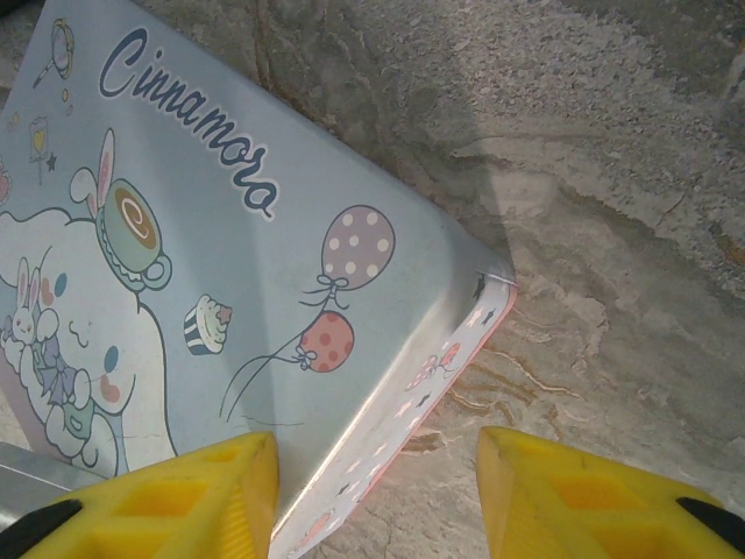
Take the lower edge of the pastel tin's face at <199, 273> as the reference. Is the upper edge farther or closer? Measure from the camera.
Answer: farther
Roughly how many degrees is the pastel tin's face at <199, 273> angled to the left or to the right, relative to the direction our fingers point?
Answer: to the left by 29 degrees
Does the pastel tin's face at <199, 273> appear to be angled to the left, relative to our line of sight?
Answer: yes
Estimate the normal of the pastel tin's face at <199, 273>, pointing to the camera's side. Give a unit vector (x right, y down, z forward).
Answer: [-0.44, -0.09, -0.89]
